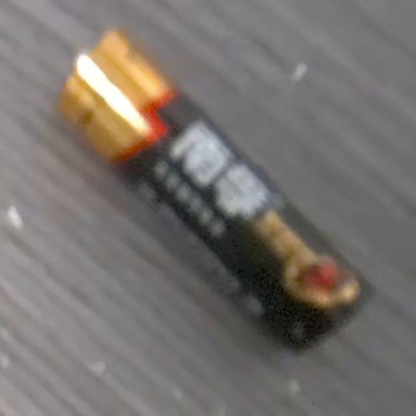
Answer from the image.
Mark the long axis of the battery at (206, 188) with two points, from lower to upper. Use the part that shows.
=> (337, 327) and (80, 53)
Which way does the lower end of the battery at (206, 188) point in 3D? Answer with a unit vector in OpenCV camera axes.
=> (0.68, 0.73, 0.01)
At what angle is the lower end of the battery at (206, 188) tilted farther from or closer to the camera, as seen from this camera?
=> 0°
